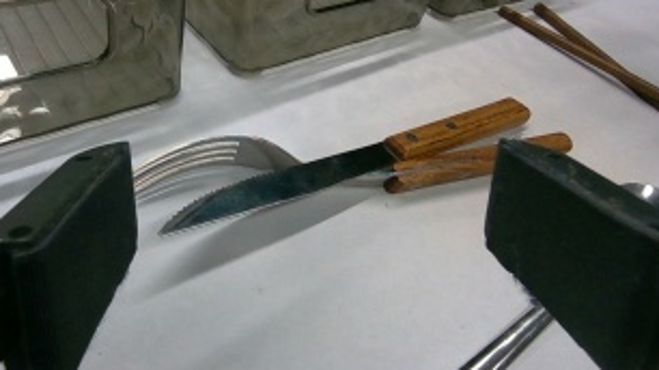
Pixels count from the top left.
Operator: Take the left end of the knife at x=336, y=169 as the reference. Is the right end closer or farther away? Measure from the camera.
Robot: farther away
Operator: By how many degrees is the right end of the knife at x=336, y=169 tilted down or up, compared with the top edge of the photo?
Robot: up by 17 deg
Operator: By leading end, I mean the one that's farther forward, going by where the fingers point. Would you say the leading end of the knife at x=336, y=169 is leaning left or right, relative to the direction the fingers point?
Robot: right
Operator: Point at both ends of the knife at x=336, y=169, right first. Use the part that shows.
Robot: x=527, y=108 and x=157, y=224
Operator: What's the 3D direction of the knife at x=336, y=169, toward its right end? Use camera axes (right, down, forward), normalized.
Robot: [0.79, -0.26, 0.56]
